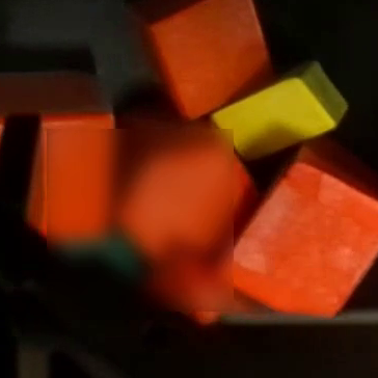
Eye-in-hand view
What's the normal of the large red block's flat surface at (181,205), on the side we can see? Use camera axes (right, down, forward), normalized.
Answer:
x=0.37, y=0.36, z=-0.86
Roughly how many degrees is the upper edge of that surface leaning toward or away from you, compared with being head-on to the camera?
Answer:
Toward me by 24°
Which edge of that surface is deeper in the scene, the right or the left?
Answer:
The right edge
